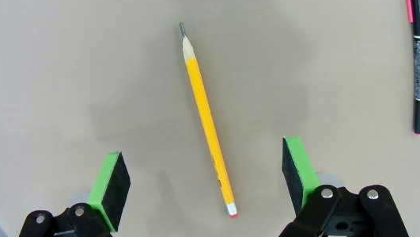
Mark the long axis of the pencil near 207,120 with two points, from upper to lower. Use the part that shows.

180,23 and 235,217

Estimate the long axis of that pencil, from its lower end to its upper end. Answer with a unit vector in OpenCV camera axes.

x=-0.25, y=-0.89, z=-0.38

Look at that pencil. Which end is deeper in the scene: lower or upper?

lower

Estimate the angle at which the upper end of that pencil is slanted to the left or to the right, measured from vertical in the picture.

16 degrees left

